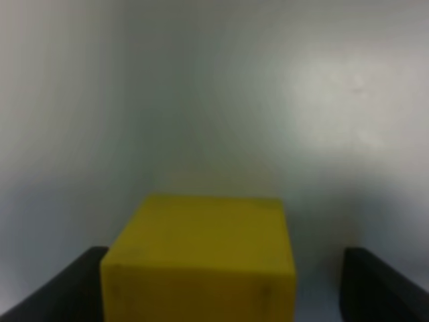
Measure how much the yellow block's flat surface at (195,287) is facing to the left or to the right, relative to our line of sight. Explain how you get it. Normal (right, down, forward): x=-0.09, y=0.18, z=-0.98
Result: 9° to the left.
